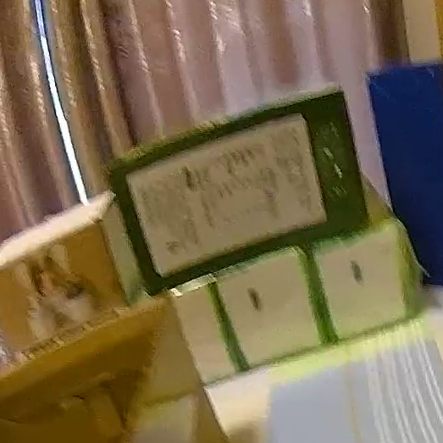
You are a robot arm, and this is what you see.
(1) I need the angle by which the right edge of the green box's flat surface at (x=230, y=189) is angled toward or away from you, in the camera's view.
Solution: 4 degrees toward me
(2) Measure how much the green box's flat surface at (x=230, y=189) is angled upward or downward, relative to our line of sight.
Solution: 10 degrees downward
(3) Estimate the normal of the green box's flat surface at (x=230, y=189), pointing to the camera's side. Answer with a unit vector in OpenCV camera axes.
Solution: x=-0.07, y=0.23, z=-0.97
